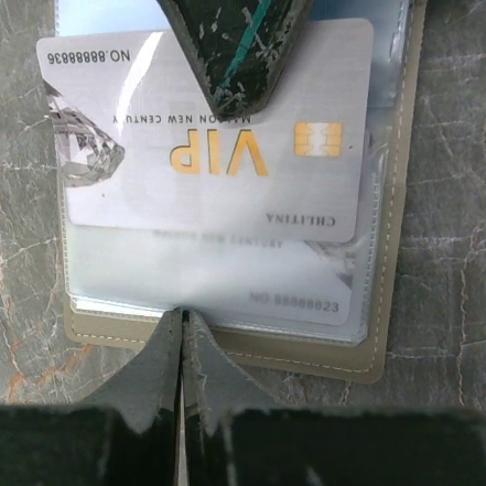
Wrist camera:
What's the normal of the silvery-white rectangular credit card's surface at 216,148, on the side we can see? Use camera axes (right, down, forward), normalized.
[-0.13, 0.19, -0.97]
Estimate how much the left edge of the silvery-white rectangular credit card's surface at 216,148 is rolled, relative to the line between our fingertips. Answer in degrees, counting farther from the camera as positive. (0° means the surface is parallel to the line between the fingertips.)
14
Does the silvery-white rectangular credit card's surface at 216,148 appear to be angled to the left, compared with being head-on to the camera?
Yes.
